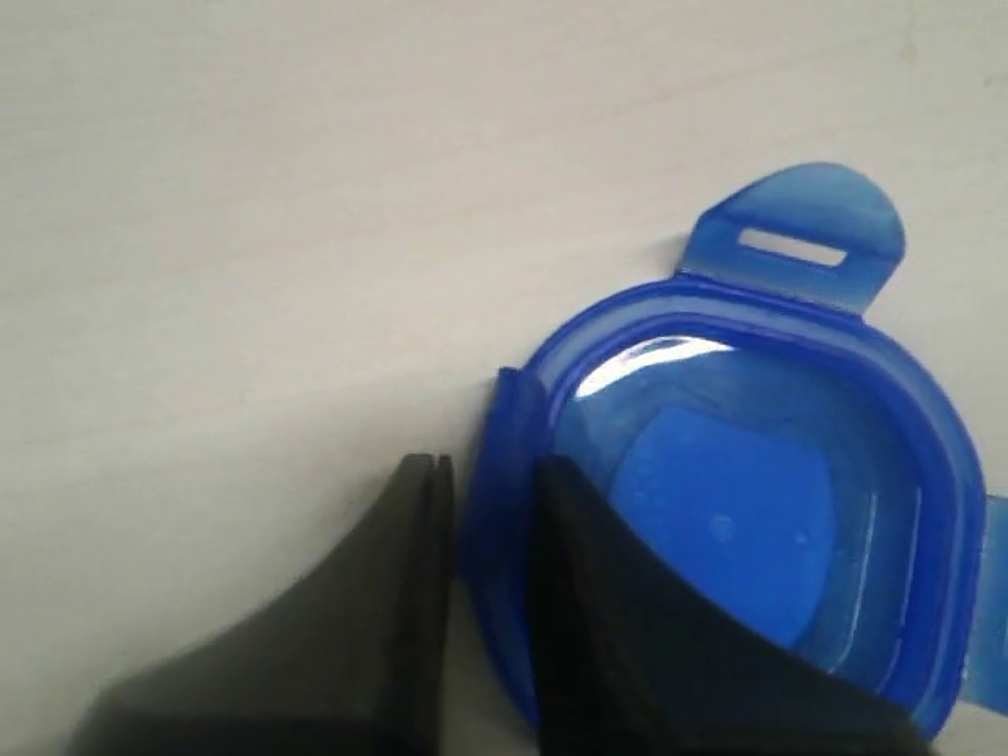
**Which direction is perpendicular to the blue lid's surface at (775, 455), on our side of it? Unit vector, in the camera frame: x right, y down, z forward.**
x=0.02, y=-0.05, z=-1.00

